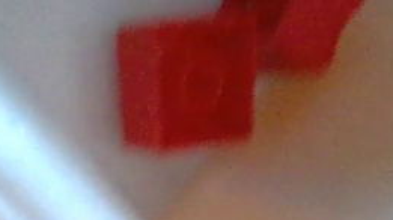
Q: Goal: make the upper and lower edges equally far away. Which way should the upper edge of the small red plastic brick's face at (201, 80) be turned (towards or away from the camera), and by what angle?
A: turn it 1 degree away from the camera
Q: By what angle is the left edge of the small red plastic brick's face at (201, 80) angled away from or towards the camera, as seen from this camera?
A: 29 degrees towards the camera
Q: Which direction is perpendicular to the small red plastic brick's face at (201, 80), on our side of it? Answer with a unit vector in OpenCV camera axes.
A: (0.48, 0.05, -0.88)
